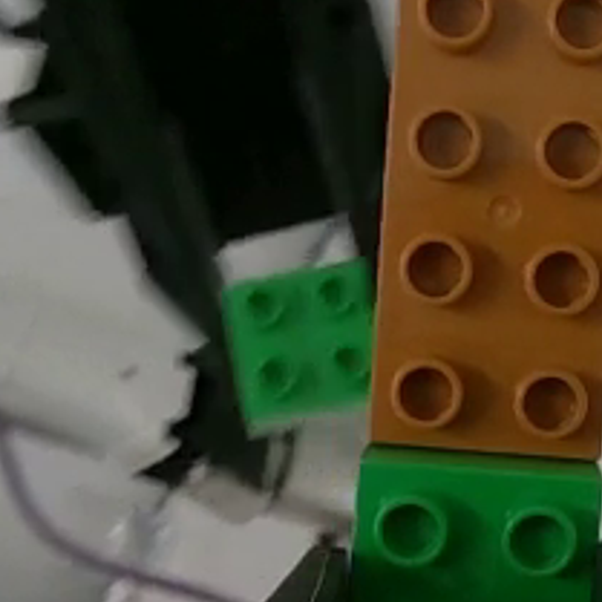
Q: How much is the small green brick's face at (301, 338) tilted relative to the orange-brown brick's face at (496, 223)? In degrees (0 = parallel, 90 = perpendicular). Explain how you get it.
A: Normal (right, down, forward): x=-0.13, y=-0.41, z=-0.90
Other normal: x=-0.14, y=0.07, z=-0.99
Result: 28 degrees
